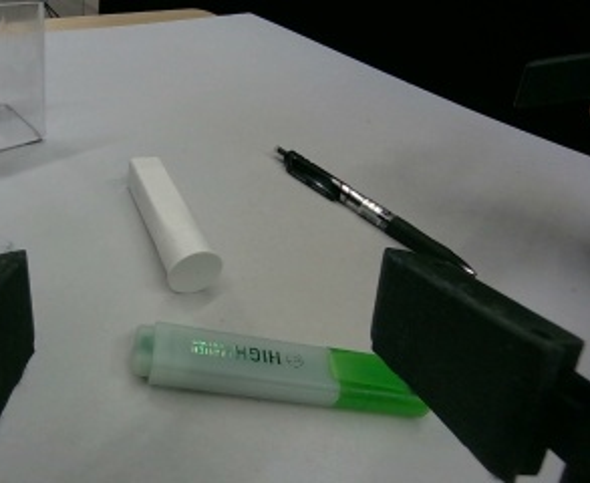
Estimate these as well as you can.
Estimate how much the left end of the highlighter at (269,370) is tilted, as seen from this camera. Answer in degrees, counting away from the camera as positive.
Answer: -20
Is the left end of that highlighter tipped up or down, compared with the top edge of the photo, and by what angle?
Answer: 9° up.
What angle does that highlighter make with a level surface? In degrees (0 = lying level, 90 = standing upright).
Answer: 0°.
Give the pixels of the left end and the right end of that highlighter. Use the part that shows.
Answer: (132,348) and (428,396)
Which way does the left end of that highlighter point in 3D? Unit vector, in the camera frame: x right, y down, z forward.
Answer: x=-0.93, y=-0.18, z=-0.33
